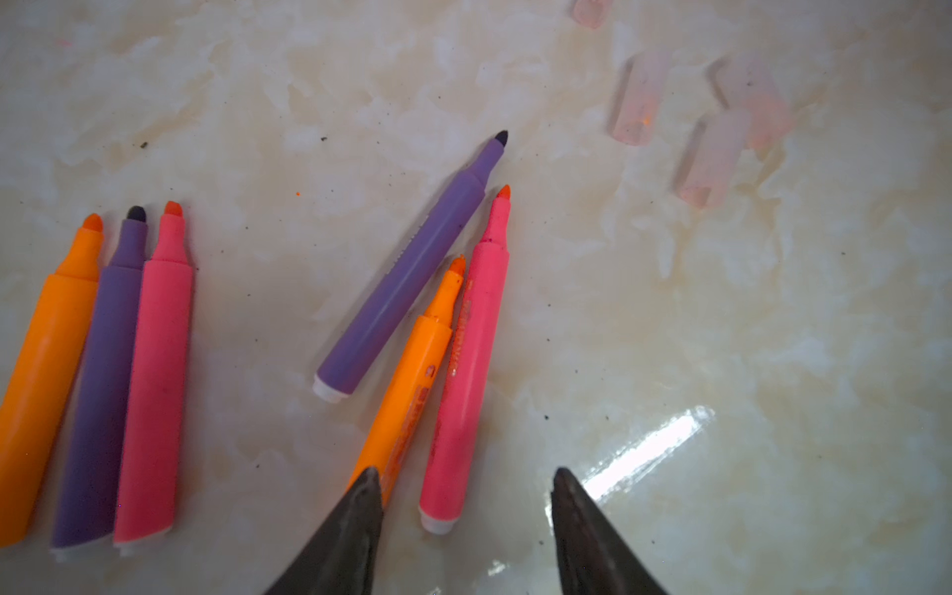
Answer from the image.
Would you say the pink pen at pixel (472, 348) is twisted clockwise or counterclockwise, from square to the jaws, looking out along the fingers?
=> CW
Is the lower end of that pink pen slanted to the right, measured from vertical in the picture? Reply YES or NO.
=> NO
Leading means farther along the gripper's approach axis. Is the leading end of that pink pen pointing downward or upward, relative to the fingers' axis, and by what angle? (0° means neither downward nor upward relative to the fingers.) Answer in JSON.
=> {"direction": "up", "degrees": 52}
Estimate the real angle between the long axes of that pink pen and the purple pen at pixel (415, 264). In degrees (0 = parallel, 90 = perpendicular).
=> 22°
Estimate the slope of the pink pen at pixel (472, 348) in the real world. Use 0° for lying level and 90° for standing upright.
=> 2°
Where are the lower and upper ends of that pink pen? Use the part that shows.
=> (435, 533) and (505, 185)
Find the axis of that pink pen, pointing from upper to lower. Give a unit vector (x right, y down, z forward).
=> (-0.21, 0.96, -0.20)
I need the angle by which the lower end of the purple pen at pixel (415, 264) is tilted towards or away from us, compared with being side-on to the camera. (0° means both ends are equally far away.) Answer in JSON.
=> {"direction": "towards", "degrees": 8}
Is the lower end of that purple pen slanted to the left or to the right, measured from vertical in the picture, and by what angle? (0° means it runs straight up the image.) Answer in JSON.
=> {"direction": "left", "degrees": 34}
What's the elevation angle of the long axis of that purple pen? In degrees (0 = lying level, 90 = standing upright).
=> 0°
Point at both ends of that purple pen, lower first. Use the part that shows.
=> (324, 399) and (506, 130)
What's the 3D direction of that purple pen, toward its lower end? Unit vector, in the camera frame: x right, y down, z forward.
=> (-0.56, 0.82, -0.15)
